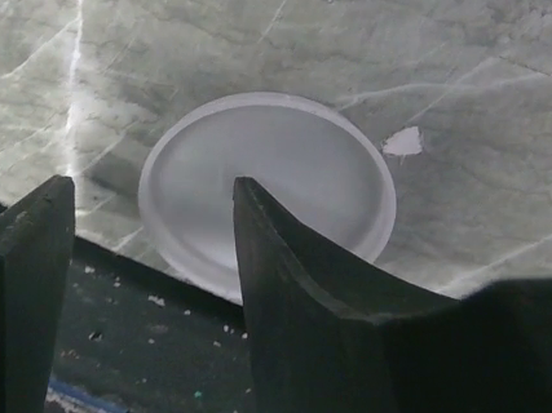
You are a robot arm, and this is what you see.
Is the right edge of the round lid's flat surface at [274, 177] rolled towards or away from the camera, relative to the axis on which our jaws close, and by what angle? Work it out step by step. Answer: Normal (right, down, forward): [0.00, 0.61, -0.79]
Line between the fingertips: [0.98, -0.01, 0.17]
Result: towards the camera by 9°
